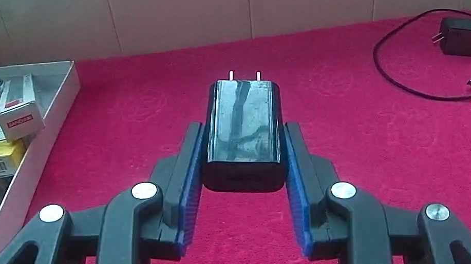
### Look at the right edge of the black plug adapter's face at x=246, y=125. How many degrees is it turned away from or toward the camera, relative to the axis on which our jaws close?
1 degree toward.

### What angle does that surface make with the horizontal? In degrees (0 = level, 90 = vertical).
8 degrees.

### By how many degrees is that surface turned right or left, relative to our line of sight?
1 degree left.

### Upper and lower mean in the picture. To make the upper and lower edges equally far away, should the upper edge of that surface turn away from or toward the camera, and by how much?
Turn it 40 degrees toward the camera.

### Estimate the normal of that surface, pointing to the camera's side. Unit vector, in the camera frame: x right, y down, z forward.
x=-0.03, y=-0.62, z=-0.78

